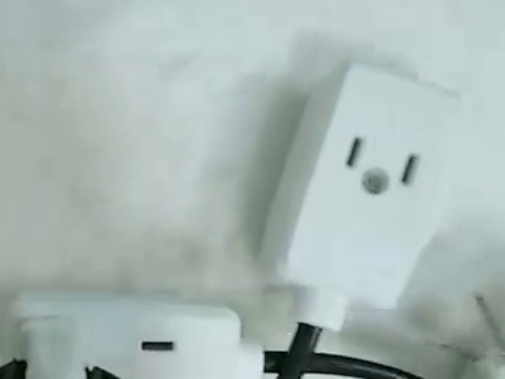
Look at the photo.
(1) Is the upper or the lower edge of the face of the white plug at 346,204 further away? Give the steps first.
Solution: Normal (right, down, forward): [0.27, -0.16, -0.95]
Result: The upper edge
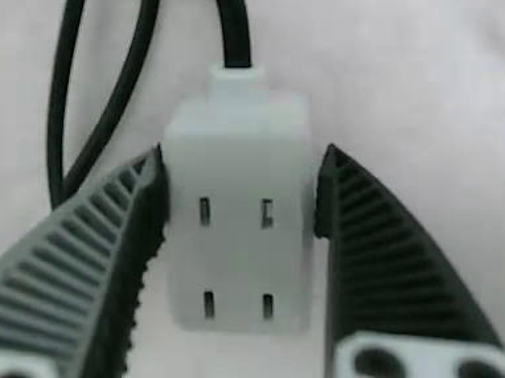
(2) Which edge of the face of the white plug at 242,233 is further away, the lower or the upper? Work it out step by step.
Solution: Normal (right, down, forward): [-0.11, 0.43, -0.89]
Result: The lower edge
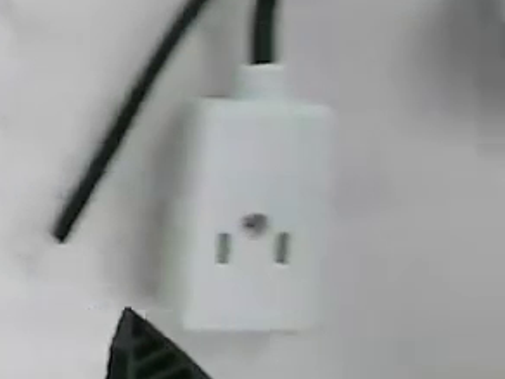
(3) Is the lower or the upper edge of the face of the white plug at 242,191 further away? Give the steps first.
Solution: Normal (right, down, forward): [0.34, 0.24, -0.91]
Result: The lower edge
